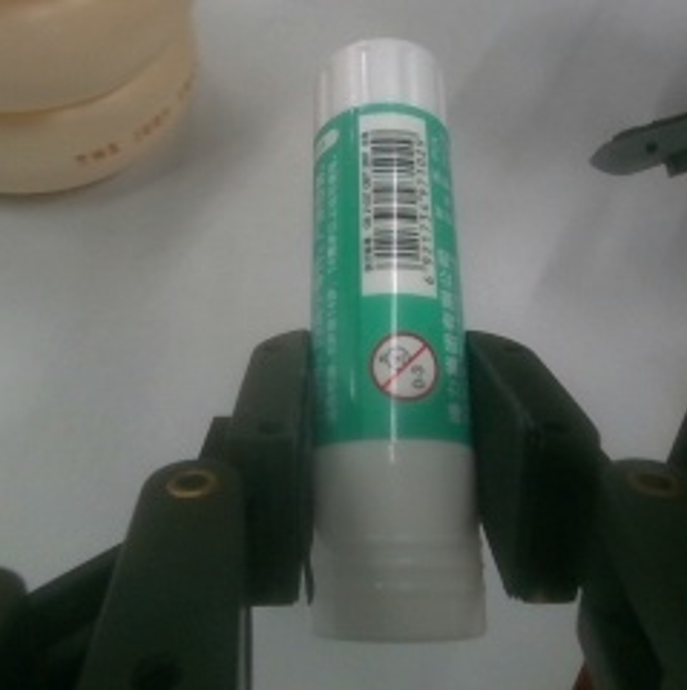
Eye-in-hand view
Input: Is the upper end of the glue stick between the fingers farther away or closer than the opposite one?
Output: farther away
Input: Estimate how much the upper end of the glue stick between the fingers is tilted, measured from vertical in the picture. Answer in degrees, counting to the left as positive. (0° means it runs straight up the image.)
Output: 1
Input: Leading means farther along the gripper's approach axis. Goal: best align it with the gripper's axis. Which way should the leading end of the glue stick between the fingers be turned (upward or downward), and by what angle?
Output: turn it 45° down
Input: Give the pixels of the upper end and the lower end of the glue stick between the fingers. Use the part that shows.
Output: (387, 39) and (394, 640)
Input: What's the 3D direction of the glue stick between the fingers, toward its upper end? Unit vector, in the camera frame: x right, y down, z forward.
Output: x=0.02, y=-0.90, z=0.44
